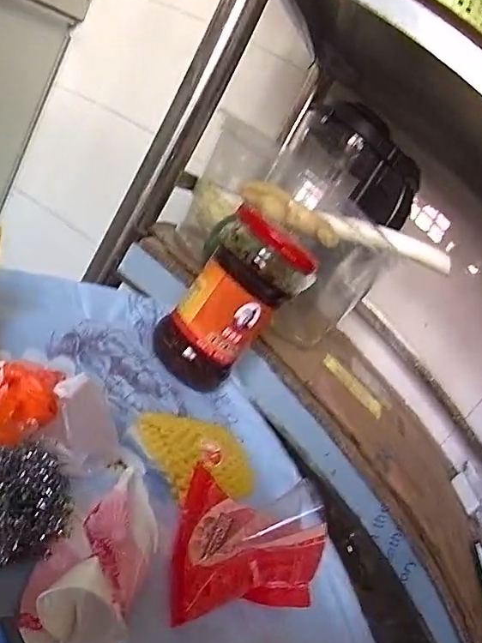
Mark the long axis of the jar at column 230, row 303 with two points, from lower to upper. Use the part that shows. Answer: column 172, row 374 and column 284, row 231
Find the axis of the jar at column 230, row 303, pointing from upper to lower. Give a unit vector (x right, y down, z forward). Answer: (-0.64, 0.72, 0.27)
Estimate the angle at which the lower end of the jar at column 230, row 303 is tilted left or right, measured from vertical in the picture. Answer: 38° left
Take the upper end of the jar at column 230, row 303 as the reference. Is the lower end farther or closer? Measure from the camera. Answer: farther
